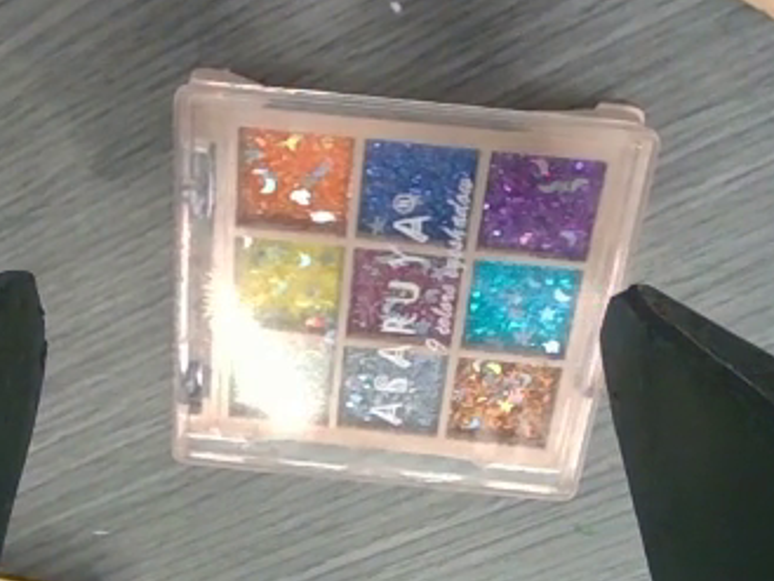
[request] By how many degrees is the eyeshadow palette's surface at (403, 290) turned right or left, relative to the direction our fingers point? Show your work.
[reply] Normal (right, down, forward): [-0.04, 0.53, -0.84]
Fingers: [-0.03, -0.83, 0.56]
Result: Left by 5 deg
